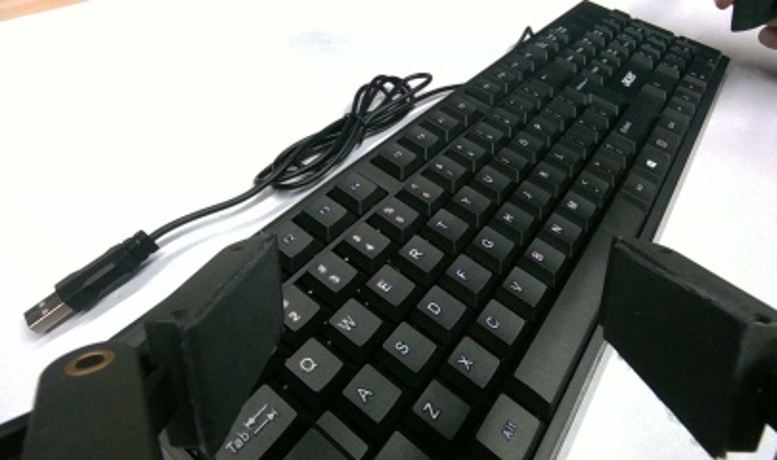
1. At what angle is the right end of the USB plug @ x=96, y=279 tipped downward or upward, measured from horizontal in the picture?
upward by 37°
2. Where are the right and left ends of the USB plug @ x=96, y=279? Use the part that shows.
x=151, y=237 and x=31, y=328
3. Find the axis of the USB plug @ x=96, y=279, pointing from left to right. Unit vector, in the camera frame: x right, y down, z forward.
(0.59, -0.65, 0.47)
